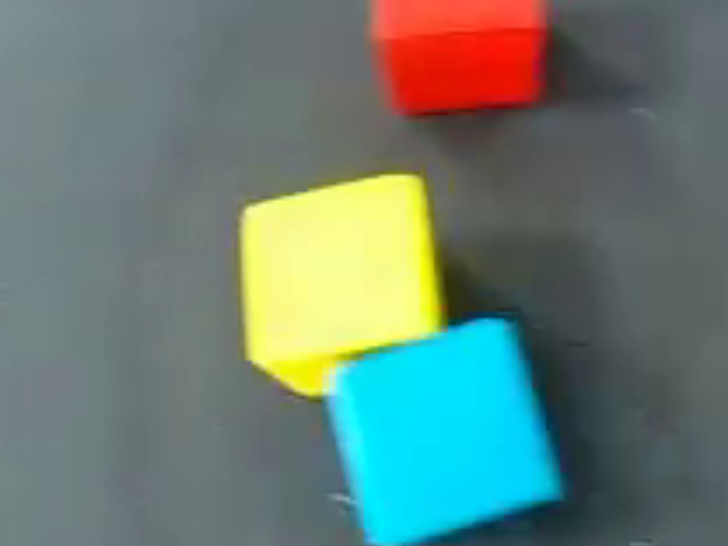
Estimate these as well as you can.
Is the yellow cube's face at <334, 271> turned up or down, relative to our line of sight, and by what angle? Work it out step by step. Normal (right, down, forward): [-0.20, -0.32, -0.93]
Result: 19° up
